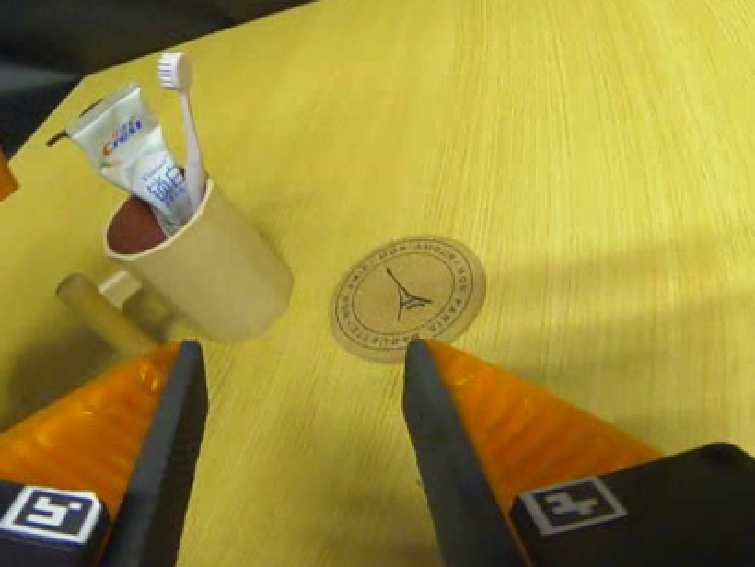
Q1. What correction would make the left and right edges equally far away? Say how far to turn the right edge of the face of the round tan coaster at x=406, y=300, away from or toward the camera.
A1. Turn it away from the camera by 27°

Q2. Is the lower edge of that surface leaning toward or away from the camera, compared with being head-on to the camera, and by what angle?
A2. Toward by 33°

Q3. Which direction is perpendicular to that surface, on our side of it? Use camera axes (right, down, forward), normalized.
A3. [-0.42, -0.53, -0.74]

